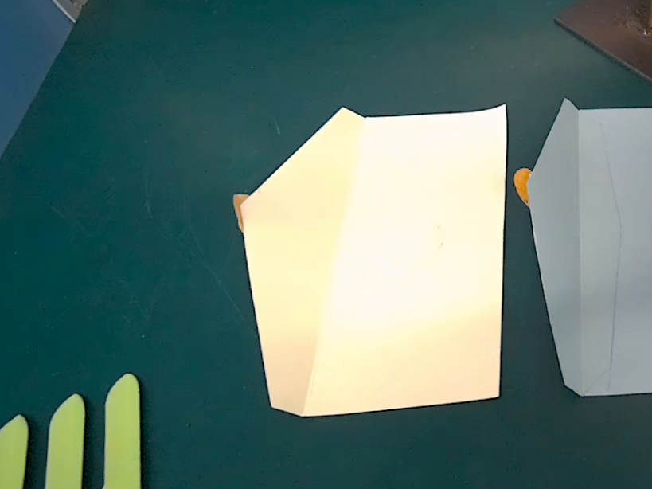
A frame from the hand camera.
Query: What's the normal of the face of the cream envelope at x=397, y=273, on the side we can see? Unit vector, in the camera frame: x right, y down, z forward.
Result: x=-0.40, y=-0.50, z=-0.76
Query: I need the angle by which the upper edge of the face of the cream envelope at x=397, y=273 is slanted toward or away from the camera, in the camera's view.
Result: Away from the camera by 29 degrees
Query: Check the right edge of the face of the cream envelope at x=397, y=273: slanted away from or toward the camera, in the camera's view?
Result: Toward the camera
